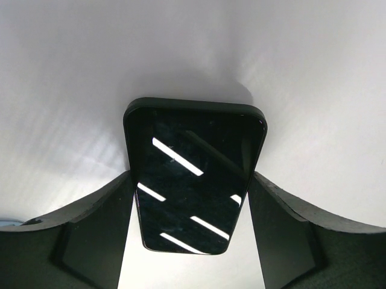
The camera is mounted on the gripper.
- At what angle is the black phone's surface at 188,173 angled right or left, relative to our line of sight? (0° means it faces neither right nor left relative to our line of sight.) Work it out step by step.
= Normal (right, down, forward): [0.02, 0.62, -0.78]
Result: 0°
